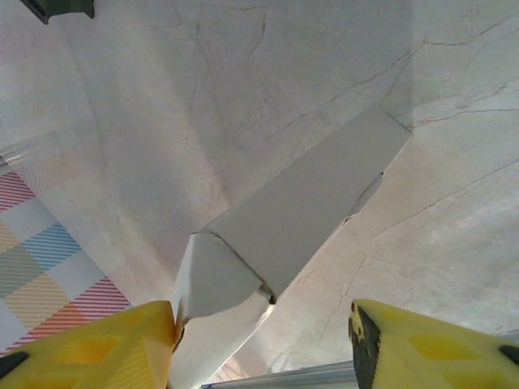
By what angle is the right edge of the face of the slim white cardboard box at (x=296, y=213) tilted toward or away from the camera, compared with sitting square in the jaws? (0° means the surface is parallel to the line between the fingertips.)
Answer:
away by 16°
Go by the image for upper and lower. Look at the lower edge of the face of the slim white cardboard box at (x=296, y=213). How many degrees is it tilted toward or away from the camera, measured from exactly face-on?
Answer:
toward by 34°
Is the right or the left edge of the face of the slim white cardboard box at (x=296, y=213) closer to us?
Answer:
left
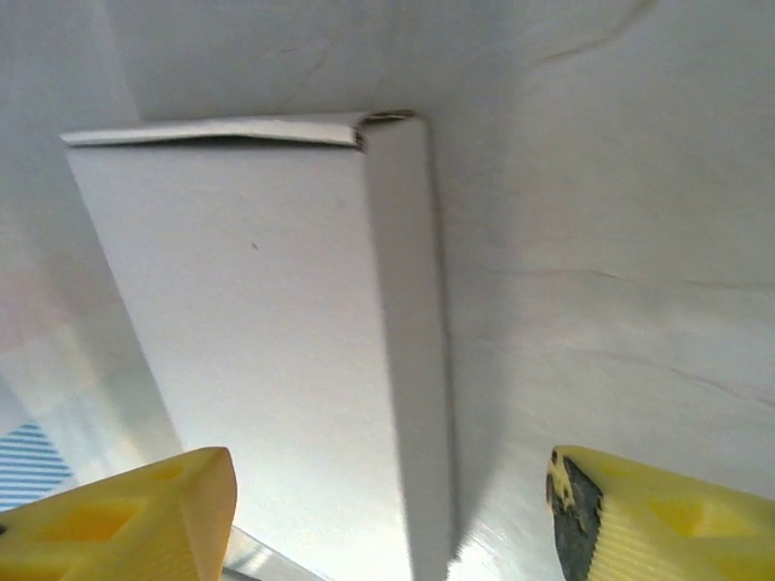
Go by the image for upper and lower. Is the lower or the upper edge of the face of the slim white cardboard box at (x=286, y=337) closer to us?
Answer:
upper
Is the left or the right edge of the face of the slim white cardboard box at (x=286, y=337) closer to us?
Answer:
right
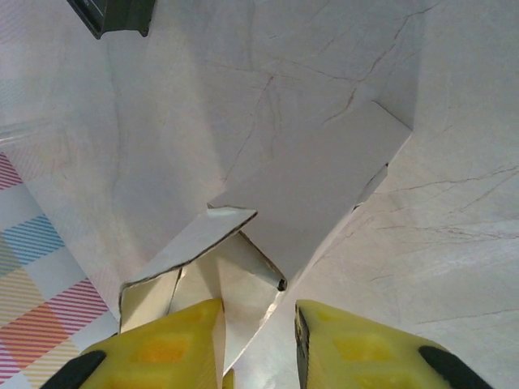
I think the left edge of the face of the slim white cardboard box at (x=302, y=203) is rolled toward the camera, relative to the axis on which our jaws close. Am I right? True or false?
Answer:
true
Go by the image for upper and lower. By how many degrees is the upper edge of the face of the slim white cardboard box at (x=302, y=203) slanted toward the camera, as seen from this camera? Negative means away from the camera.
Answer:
-45
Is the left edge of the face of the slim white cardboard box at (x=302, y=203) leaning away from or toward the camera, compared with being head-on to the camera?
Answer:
toward
